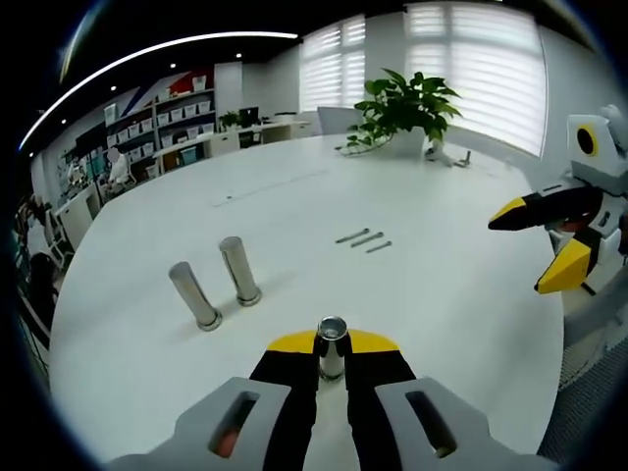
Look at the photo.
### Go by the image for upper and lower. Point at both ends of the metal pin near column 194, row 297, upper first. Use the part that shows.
column 175, row 264 and column 215, row 328

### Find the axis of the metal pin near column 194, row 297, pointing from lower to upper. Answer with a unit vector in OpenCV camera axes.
[-0.05, -0.83, -0.55]

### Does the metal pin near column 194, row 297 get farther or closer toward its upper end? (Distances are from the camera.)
closer

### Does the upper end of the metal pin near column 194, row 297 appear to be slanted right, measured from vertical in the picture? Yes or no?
no

